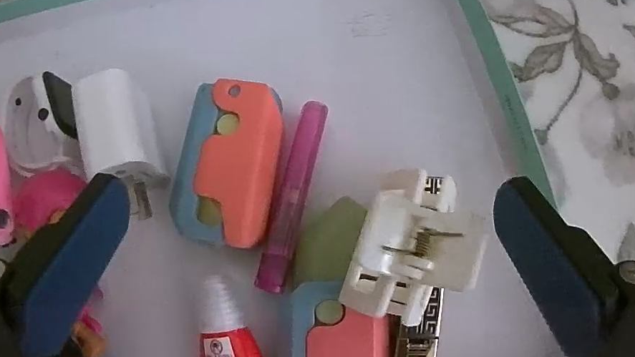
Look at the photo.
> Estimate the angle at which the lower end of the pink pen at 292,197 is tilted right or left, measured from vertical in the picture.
Left by 14°
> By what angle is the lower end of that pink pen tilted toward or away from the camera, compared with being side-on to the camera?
Toward by 11°
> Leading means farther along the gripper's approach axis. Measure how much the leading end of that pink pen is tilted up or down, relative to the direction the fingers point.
Up by 45°
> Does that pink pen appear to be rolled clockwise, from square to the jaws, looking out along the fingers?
Yes
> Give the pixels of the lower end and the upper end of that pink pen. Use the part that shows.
268,292 and 315,101
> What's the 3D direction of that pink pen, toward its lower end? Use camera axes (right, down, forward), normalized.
(-0.21, 0.95, -0.23)
